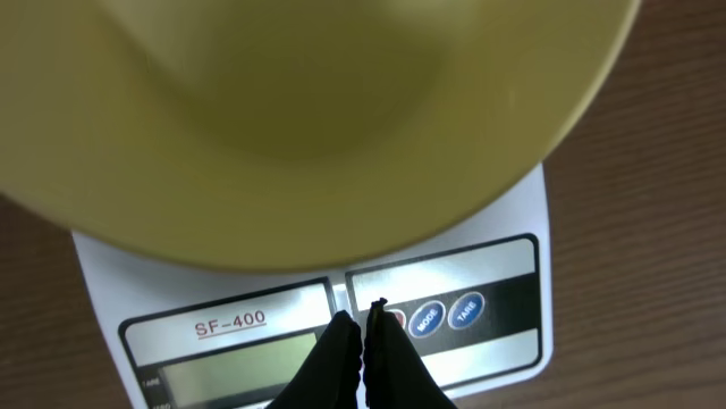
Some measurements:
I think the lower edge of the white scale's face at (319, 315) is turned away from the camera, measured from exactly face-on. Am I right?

Yes

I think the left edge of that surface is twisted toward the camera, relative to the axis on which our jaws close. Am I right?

Yes

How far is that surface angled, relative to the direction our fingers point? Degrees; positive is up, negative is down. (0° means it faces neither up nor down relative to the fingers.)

13

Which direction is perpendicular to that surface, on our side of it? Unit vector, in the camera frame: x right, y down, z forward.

x=0.13, y=0.23, z=-0.97

